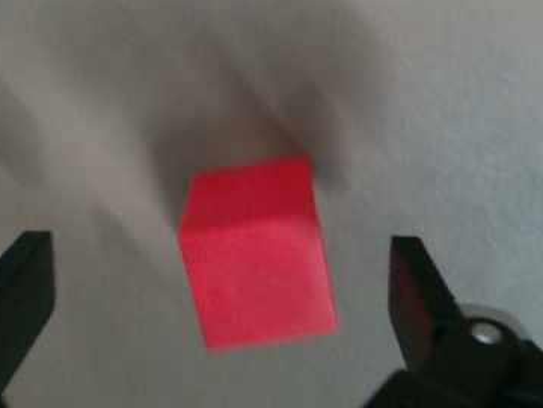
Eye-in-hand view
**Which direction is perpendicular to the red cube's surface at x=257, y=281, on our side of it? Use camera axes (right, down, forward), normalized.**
x=-0.02, y=0.42, z=-0.91

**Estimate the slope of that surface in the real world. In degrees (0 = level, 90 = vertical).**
3 degrees.

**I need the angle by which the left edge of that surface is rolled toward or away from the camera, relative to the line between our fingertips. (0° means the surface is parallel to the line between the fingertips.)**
2 degrees away.

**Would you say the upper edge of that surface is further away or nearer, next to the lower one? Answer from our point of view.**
Nearer.

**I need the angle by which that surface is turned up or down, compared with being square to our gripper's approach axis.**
5 degrees down.

